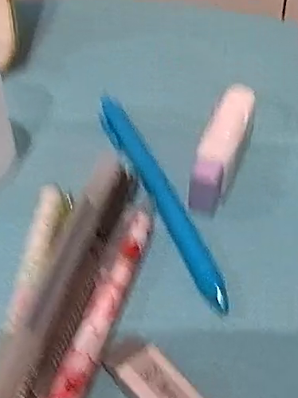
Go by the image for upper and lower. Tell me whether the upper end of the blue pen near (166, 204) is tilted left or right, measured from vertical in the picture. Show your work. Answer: Ends: upper (99, 98); lower (227, 314)
Result: Left
